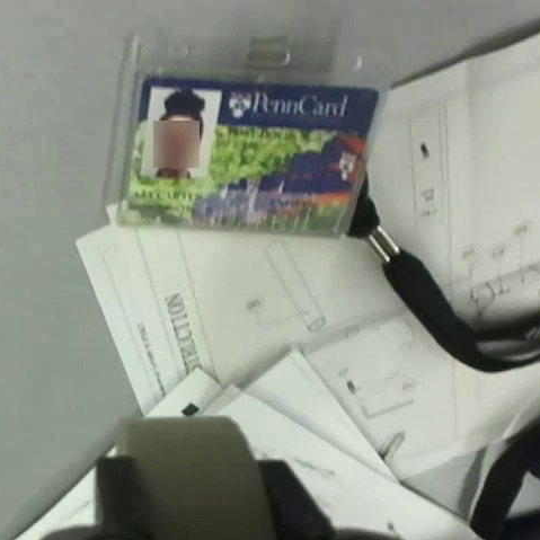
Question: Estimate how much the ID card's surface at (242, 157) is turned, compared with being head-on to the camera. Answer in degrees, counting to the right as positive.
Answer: 15

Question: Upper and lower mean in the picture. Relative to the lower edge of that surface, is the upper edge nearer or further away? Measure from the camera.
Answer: nearer

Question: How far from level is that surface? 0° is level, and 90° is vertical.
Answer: 8°

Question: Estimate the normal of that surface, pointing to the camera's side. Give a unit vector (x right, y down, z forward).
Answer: x=0.27, y=0.41, z=-0.87

